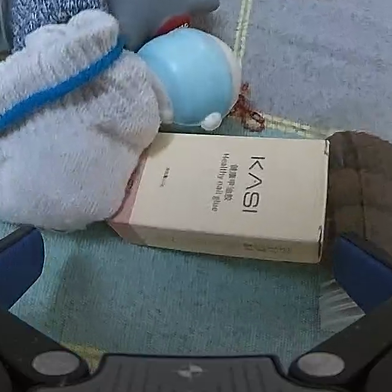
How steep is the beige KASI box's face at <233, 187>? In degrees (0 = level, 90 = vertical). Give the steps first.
Normal (right, down, forward): x=-0.18, y=-0.40, z=-0.90
Up: x=0.17, y=-0.38, z=-0.91
Result: 20 degrees
